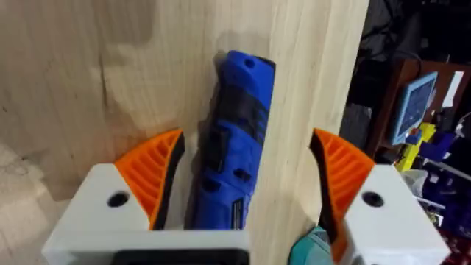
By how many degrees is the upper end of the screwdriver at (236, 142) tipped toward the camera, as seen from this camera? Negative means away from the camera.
5
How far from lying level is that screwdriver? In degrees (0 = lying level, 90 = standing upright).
11°
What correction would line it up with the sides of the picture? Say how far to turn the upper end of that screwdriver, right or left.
turn it left by 11°
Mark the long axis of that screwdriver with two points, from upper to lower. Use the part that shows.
(253, 54) and (218, 233)
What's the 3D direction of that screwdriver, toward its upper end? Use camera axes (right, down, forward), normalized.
[0.19, -0.98, -0.04]
